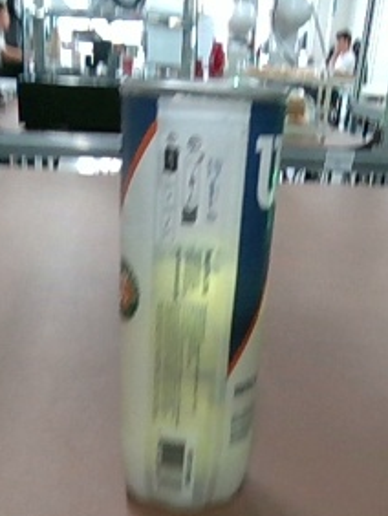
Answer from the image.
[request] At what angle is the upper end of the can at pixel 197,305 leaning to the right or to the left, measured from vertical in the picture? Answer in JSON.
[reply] {"direction": "right", "degrees": 2}
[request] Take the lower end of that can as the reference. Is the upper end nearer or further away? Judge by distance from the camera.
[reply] nearer
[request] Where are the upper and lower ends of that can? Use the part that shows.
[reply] 205,82 and 189,508
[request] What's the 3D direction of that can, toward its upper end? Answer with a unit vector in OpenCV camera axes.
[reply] [0.03, -0.96, -0.27]
